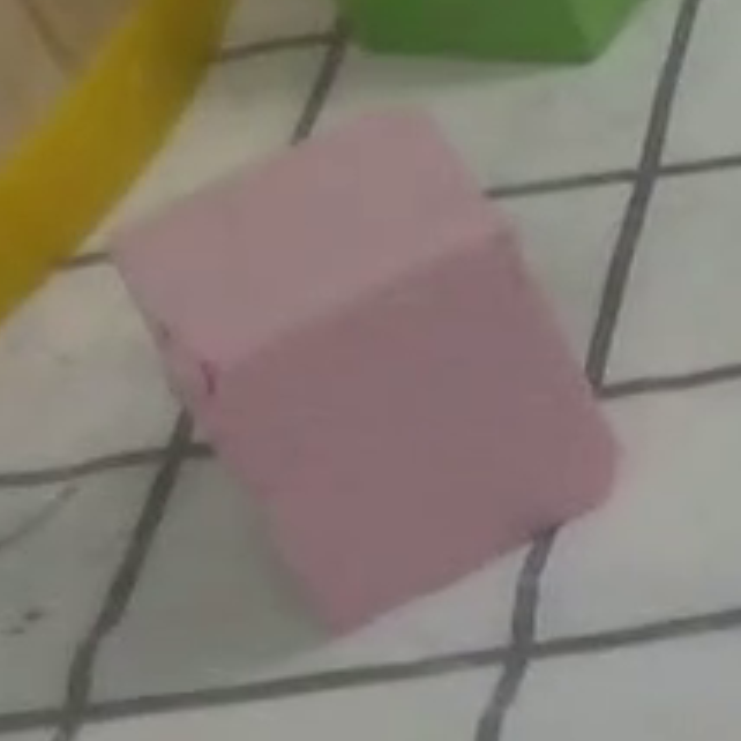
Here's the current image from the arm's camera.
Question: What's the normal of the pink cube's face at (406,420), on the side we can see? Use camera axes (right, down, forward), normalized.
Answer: [0.26, 0.49, -0.83]

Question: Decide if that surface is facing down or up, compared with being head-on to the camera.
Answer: Down

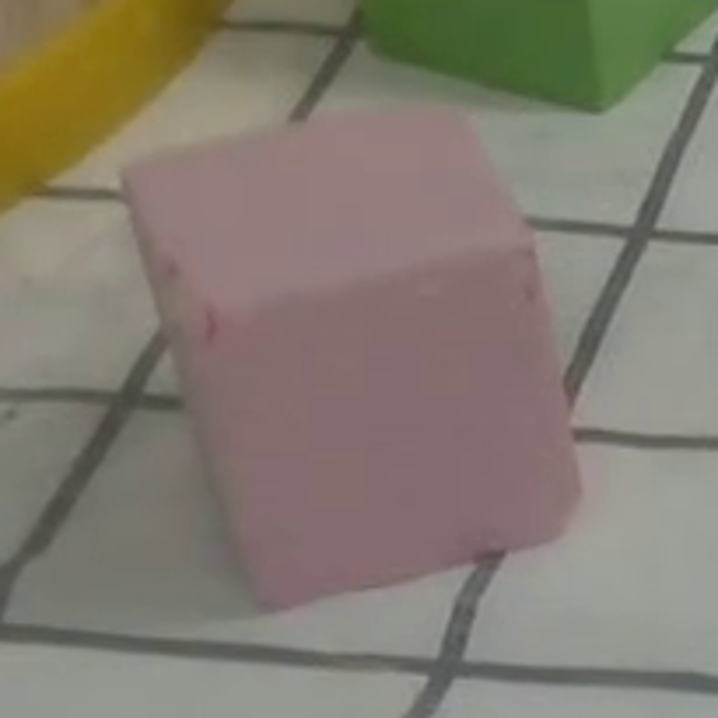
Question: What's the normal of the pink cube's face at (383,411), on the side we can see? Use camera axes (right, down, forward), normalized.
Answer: [0.20, 0.52, -0.83]

